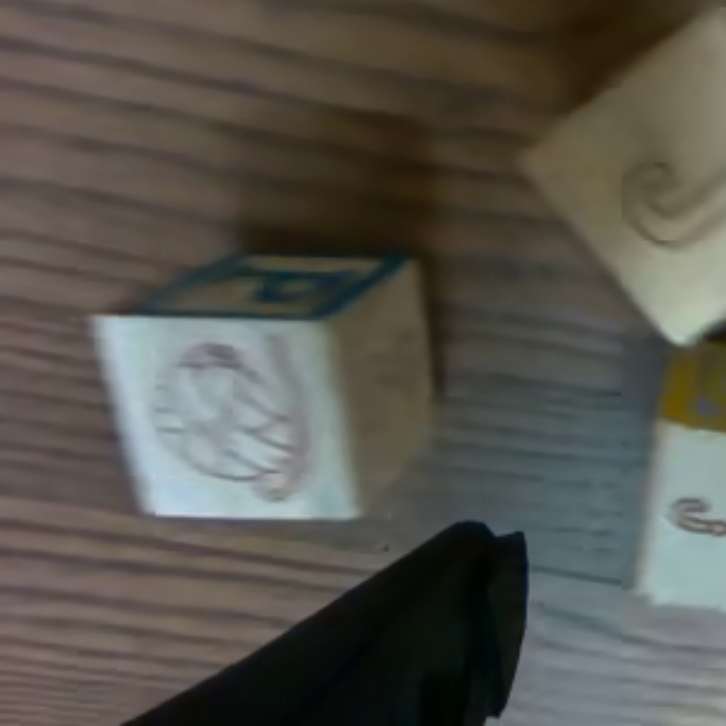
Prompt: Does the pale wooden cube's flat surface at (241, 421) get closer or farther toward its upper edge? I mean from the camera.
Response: Closer

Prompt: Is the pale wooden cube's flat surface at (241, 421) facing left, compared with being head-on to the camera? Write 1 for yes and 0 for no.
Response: 1

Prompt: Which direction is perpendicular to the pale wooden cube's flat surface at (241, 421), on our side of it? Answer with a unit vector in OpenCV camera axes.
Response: x=-0.41, y=0.40, z=-0.82

